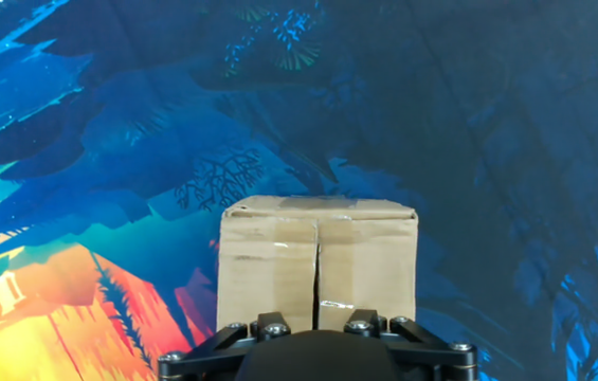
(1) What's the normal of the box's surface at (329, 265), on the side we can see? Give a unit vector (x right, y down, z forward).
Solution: (-0.05, 0.04, -1.00)
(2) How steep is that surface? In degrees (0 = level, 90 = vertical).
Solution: 1°.
